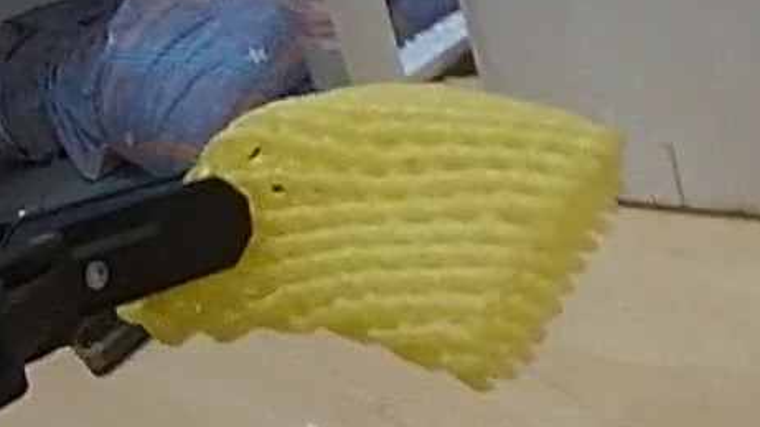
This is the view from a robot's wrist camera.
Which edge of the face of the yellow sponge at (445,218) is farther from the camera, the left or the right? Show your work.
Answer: Normal (right, down, forward): x=-0.36, y=-0.57, z=-0.73
Result: Left.
